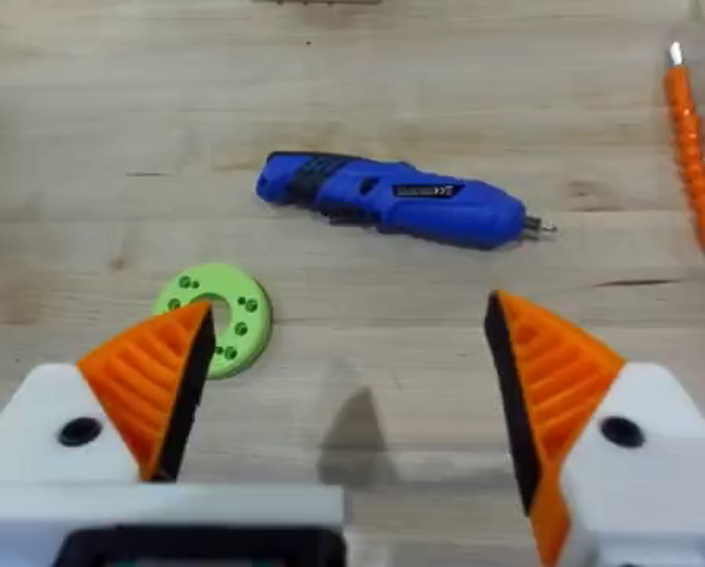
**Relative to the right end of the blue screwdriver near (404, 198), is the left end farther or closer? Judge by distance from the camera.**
Farther

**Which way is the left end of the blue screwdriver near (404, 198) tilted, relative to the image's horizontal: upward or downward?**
Up

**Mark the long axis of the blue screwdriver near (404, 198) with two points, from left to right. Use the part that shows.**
(260, 167) and (556, 231)

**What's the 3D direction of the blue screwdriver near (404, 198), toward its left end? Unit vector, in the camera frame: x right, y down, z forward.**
x=-0.94, y=-0.25, z=0.22

